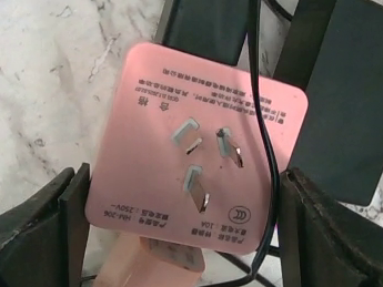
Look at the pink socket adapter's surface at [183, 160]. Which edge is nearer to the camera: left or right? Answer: left
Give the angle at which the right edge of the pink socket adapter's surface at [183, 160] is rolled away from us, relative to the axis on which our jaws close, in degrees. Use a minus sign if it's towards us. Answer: 11
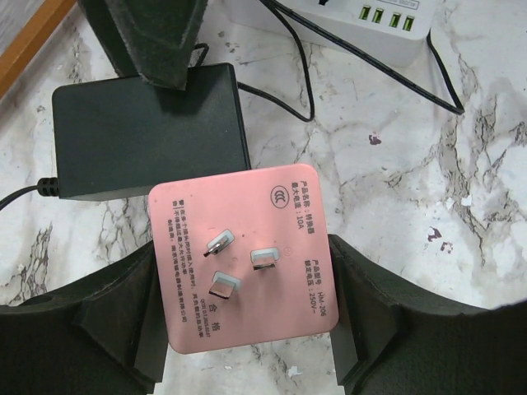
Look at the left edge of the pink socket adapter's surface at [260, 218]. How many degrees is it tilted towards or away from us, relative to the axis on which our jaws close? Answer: 0°
